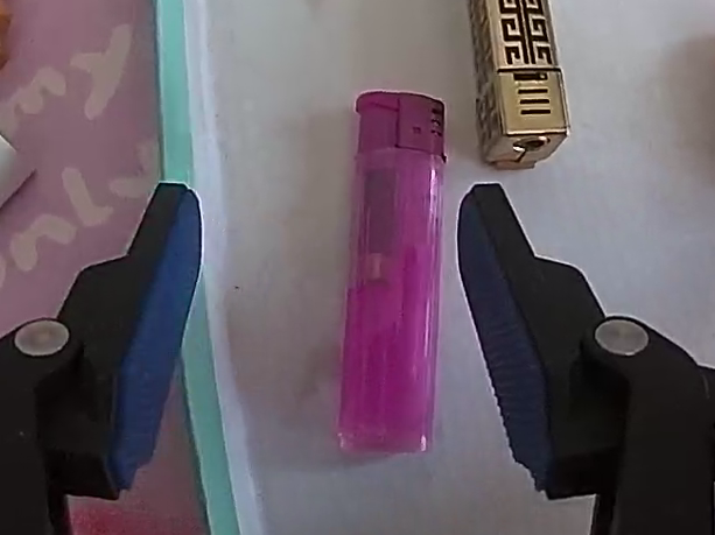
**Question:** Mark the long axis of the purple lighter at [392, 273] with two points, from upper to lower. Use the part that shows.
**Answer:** [398, 92] and [382, 452]

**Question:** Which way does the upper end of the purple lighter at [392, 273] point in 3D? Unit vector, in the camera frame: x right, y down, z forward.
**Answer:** x=0.05, y=-0.99, z=0.09

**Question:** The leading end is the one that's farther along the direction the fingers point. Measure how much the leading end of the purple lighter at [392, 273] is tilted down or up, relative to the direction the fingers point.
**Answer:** 50° up.

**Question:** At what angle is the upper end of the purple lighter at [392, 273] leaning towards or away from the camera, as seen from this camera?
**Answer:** 5° away.

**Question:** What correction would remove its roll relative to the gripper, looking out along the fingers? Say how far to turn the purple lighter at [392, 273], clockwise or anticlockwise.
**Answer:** Turn it 5° anticlockwise.

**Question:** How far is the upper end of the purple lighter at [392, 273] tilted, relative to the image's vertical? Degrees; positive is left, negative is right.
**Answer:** -3

